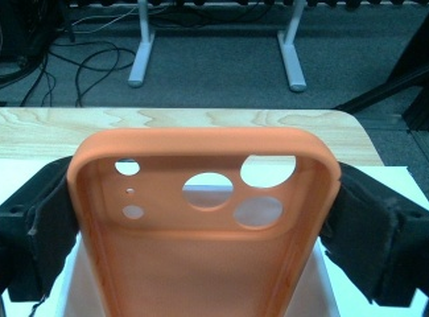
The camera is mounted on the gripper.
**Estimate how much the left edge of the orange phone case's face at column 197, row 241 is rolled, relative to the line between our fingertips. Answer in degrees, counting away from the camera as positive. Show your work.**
Normal (right, down, forward): x=0.10, y=0.47, z=-0.88
Line between the fingertips: x=0.98, y=0.01, z=0.17
Result: 3

